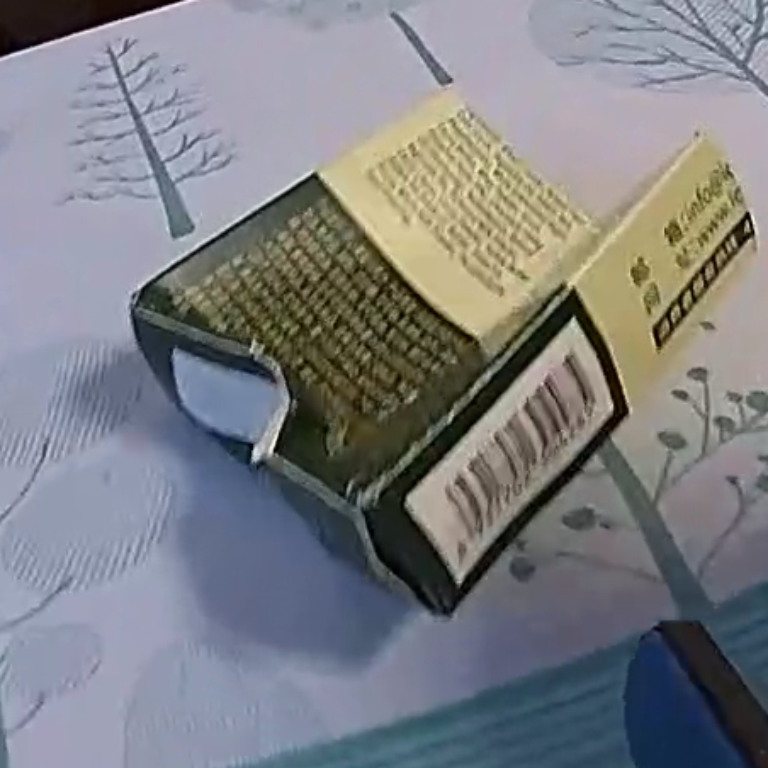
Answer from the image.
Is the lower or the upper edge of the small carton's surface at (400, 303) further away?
the upper edge
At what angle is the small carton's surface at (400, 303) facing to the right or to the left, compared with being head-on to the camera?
to the left by 12°
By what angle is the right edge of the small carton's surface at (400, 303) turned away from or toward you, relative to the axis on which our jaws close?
toward me by 15°
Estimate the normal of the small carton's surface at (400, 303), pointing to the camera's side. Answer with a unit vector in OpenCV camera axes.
[-0.16, -0.66, -0.73]
